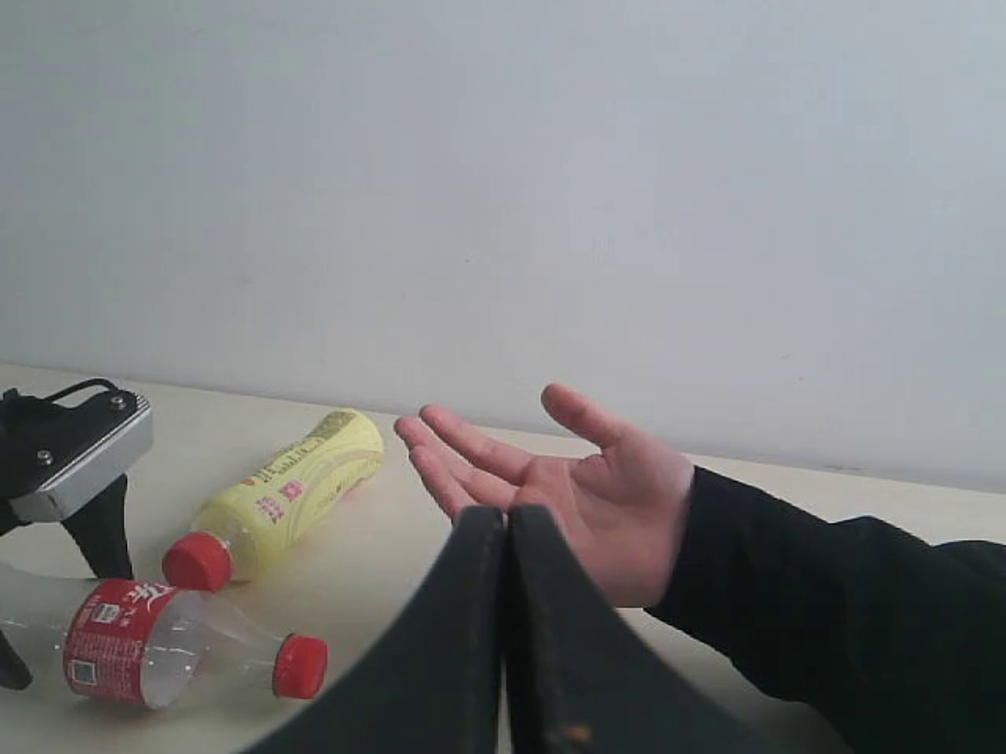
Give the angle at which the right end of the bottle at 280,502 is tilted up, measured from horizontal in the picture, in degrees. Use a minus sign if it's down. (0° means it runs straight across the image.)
38

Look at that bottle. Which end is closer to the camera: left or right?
left

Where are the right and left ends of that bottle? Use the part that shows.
376,427 and 172,586

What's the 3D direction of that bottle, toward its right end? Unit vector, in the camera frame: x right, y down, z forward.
[0.40, -0.36, 0.84]

